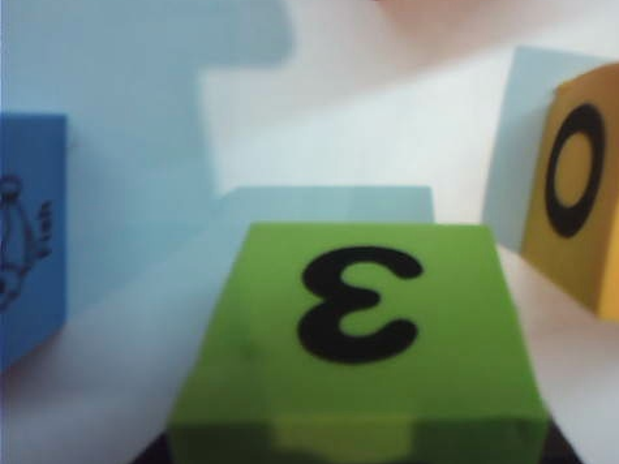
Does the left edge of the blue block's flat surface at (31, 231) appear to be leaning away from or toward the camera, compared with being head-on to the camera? Toward
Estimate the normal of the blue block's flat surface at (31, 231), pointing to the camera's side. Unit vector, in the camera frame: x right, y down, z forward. x=1.00, y=0.03, z=-0.06
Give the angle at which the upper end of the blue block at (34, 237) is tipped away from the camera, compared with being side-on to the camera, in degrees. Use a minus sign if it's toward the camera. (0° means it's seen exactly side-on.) -12
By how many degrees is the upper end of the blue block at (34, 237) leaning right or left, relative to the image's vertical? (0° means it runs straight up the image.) 1 deg left
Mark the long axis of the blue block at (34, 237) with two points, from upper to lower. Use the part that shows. (32, 113) and (36, 365)
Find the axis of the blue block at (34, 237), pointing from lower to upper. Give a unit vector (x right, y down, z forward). x=0.02, y=-0.98, z=-0.20
